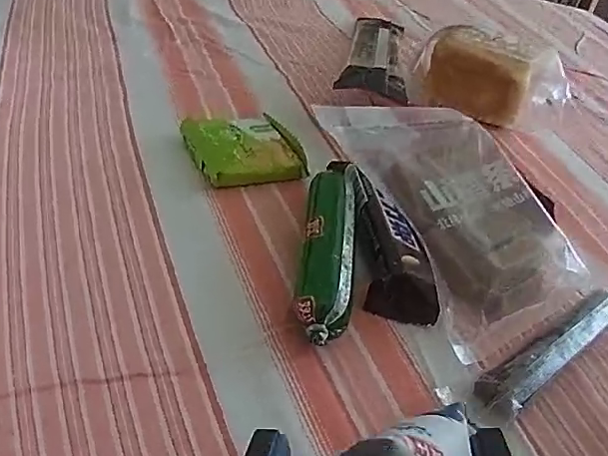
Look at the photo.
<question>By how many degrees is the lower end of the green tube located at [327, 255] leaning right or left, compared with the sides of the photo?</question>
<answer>Left by 5°</answer>
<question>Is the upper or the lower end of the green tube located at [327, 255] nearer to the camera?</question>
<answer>Lower</answer>
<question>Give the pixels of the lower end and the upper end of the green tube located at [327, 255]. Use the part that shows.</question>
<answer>[319, 344] and [336, 165]</answer>
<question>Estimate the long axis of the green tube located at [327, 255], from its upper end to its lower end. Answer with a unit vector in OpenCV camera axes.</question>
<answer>[-0.09, 0.66, -0.74]</answer>
